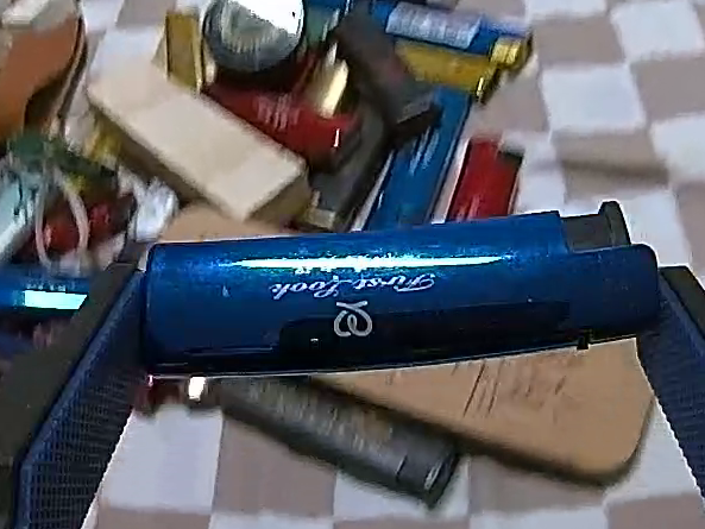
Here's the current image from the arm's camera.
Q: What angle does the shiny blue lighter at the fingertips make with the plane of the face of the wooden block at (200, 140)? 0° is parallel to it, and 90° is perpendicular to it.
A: 2°
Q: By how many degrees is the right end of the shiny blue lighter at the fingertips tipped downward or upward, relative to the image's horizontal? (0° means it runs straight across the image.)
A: Up by 5°
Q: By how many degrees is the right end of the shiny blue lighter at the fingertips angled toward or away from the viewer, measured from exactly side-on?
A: Toward by 2°
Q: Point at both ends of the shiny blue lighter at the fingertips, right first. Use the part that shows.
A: (658, 266) and (139, 315)
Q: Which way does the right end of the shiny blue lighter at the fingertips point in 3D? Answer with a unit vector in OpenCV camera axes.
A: (0.99, -0.09, -0.09)
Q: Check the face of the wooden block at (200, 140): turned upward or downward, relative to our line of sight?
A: Up
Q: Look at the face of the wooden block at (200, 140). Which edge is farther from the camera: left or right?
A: Left
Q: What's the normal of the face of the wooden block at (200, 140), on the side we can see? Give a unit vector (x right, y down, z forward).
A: (-0.15, -0.57, -0.80)
